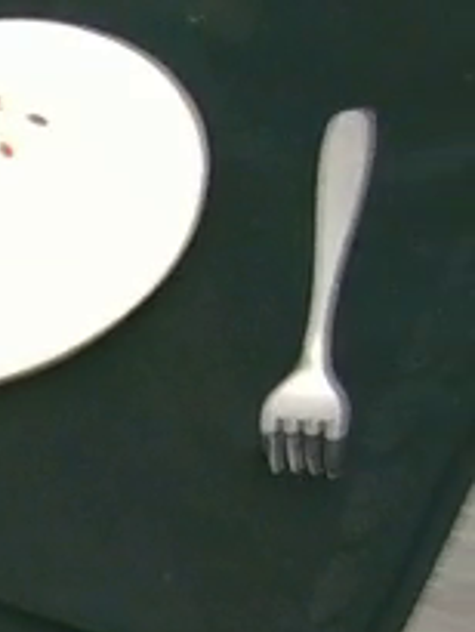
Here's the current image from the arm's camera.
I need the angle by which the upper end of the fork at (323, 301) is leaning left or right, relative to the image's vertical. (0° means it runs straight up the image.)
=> right by 9 degrees
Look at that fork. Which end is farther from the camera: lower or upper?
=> the upper end
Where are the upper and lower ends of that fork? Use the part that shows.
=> (355, 110) and (295, 475)
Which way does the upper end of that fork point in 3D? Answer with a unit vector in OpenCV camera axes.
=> x=0.07, y=-0.77, z=0.63
